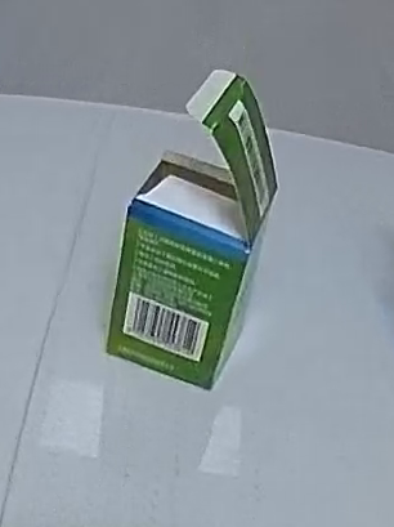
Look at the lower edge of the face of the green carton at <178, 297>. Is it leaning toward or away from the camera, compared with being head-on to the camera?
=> away
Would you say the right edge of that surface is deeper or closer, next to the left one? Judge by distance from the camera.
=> closer
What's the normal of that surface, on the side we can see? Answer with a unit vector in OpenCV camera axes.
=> x=-0.34, y=0.52, z=-0.78
